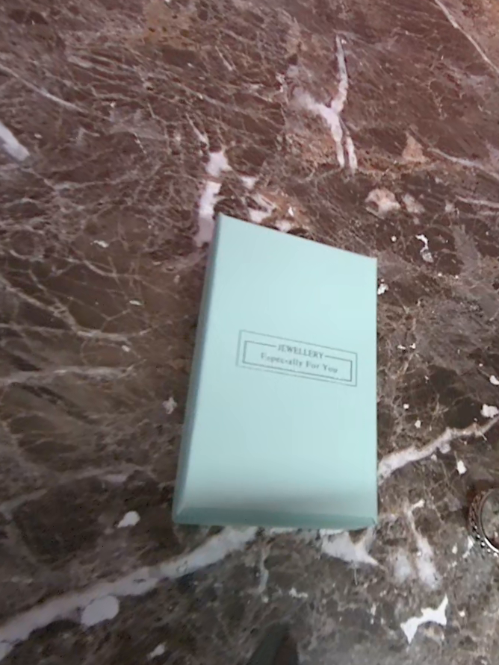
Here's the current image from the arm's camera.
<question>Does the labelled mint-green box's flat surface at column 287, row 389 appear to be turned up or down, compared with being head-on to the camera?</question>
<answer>Up.</answer>
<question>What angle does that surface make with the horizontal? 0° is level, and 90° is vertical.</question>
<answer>0 degrees.</answer>
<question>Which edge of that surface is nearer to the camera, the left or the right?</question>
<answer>Left.</answer>
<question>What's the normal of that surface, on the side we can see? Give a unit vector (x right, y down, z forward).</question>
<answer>[0.21, -0.39, -0.90]</answer>
